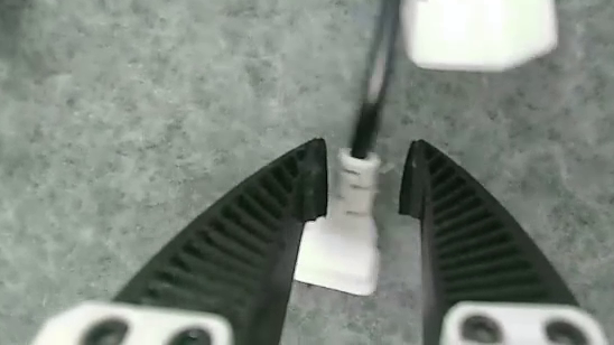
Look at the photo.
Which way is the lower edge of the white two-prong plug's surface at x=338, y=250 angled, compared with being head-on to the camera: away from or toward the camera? away
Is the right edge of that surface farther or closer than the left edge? closer
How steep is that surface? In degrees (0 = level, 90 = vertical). 12°
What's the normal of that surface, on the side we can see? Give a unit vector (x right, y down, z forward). (-0.22, 0.47, -0.85)
